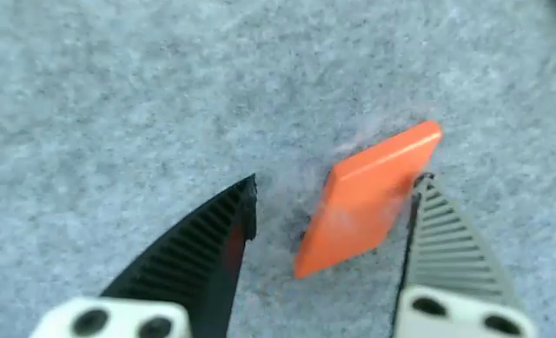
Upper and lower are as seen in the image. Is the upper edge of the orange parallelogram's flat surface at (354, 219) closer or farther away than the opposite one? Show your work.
Normal (right, down, forward): x=0.08, y=0.66, z=-0.75
Result: Closer.

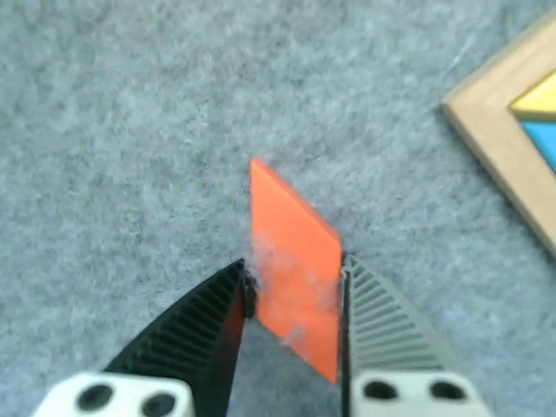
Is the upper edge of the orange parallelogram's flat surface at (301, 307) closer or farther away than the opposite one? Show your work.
Normal (right, down, forward): x=-0.09, y=0.37, z=-0.92
Result: Closer.

